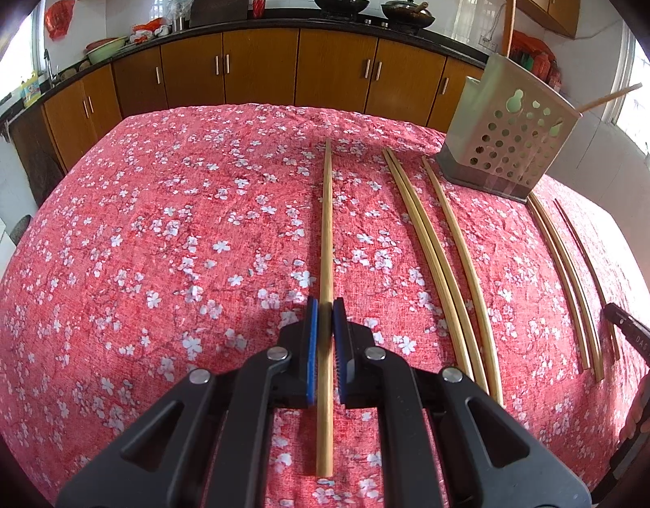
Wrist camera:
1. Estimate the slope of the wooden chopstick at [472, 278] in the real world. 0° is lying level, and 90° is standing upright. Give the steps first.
Ends: upper [422, 155]; lower [497, 407]
Axis, lower to upper (right, down, forward): [0.03, -0.80, 0.59]
Up: [0.11, -0.59, -0.80]
Result: 0 deg
